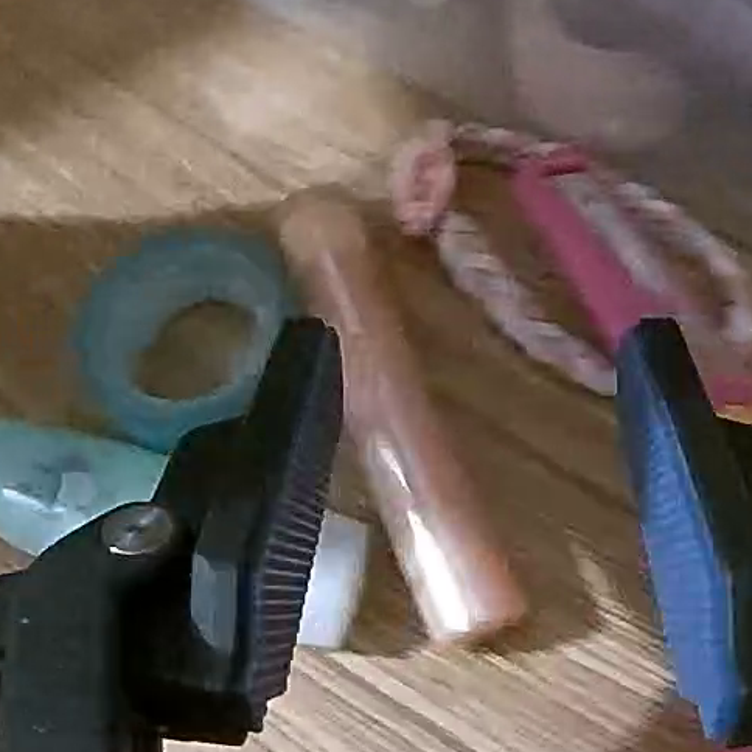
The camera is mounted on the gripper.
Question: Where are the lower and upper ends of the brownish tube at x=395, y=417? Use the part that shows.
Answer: x=482, y=640 and x=315, y=189

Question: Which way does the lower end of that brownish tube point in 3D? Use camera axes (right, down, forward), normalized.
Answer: [0.30, 0.87, -0.40]

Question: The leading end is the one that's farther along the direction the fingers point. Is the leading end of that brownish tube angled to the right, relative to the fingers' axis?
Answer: no

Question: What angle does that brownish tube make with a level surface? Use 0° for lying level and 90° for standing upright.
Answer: 2 degrees

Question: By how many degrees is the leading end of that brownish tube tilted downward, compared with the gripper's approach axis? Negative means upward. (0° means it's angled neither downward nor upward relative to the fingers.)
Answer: -36

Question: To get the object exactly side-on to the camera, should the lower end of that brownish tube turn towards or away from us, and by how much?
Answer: turn it 22 degrees away from us

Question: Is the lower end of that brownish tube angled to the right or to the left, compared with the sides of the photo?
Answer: right

